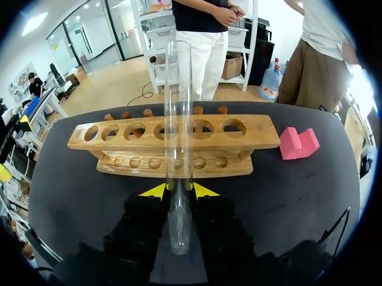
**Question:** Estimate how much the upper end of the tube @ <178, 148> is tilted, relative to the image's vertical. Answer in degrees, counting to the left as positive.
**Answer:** 1

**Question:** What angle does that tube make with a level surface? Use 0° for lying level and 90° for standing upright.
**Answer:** 29 degrees

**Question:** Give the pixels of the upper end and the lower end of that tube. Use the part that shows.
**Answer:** <178, 41> and <181, 254>

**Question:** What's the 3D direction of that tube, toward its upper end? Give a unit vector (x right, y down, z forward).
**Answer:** [-0.01, -1.00, 0.04]

